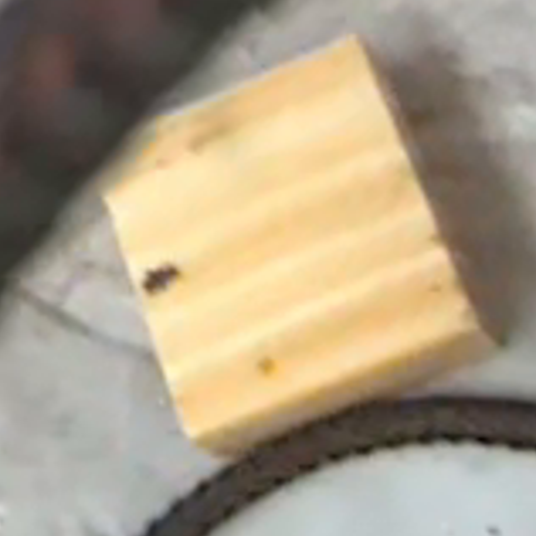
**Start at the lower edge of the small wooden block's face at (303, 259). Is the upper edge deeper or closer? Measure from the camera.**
Deeper

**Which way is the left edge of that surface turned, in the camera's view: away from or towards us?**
Away

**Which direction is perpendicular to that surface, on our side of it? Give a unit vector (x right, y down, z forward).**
x=-0.24, y=-0.17, z=-0.96

